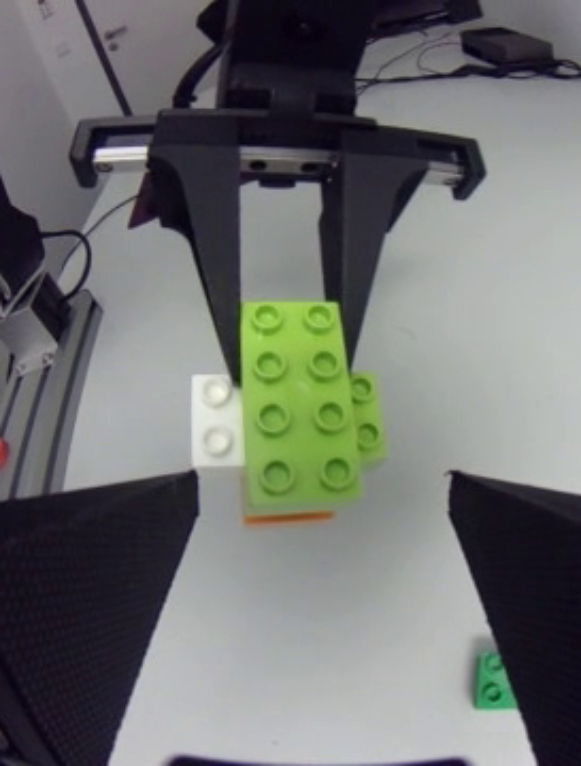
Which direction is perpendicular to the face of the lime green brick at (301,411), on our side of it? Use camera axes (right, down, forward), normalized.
[0.11, -0.41, -0.91]
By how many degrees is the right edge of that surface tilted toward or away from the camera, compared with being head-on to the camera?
Away from the camera by 8°.
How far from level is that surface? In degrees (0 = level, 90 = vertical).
29°.
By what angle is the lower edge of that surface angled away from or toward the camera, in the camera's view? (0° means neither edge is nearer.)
Toward the camera by 21°.
